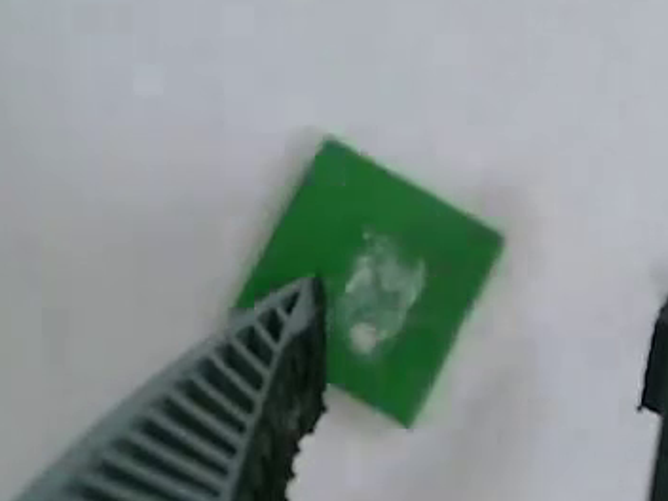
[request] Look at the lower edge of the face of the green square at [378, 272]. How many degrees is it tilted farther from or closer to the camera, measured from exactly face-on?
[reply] closer to the camera by 2 deg
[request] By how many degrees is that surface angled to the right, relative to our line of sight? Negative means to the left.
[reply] -2
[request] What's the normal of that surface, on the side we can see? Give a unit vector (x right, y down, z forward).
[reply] x=-0.08, y=-0.05, z=-1.00
